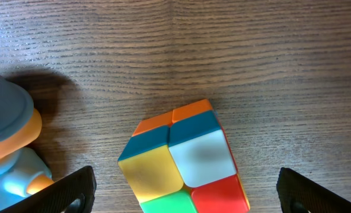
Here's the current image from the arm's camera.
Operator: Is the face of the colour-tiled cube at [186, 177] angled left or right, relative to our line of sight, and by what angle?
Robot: 3° left.
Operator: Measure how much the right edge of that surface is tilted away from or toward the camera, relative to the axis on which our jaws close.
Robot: 2° toward.
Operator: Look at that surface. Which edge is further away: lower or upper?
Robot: Lower.
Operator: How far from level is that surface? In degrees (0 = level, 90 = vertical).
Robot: 5°.
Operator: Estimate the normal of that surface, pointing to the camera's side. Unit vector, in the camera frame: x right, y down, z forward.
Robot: (-0.10, 0.24, -0.97)
